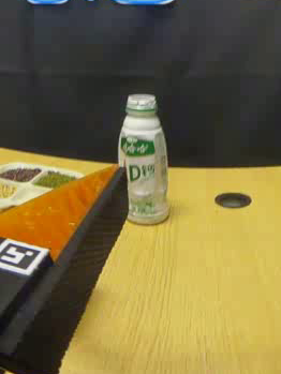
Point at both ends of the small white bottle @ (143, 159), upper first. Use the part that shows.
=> (139, 94) and (150, 223)
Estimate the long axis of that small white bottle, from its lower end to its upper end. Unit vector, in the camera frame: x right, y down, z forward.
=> (-0.06, -0.93, -0.37)
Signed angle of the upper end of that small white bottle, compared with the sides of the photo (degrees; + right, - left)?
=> -5
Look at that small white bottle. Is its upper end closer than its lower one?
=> yes
